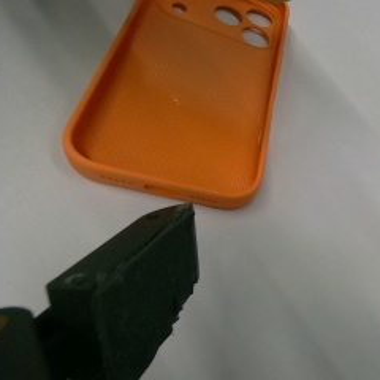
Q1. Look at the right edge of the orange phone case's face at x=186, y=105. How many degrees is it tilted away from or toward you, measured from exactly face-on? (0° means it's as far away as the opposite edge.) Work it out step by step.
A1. Normal (right, down, forward): [0.09, -0.48, -0.87]
Result: Away from me by 8 degrees.

